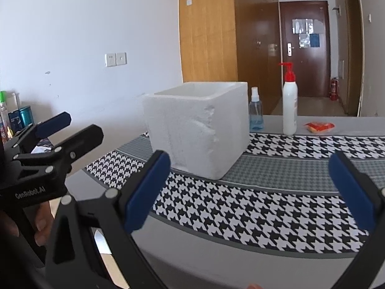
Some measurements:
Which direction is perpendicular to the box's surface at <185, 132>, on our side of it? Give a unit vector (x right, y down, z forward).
(-0.57, 0.43, -0.70)
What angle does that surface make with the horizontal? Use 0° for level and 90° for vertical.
89°
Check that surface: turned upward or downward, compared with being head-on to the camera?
downward
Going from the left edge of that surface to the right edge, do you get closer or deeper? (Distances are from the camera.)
closer
